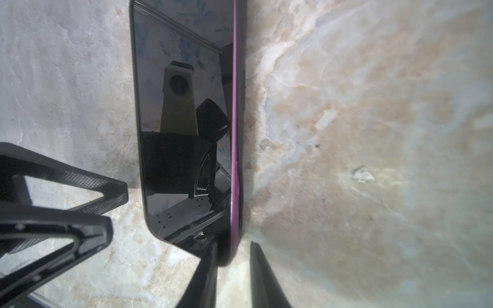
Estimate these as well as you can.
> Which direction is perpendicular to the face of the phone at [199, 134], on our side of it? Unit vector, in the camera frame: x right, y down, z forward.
(-0.21, 0.14, -0.97)
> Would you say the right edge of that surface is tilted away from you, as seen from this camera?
No
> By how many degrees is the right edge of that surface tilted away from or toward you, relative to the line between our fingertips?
Toward by 17 degrees
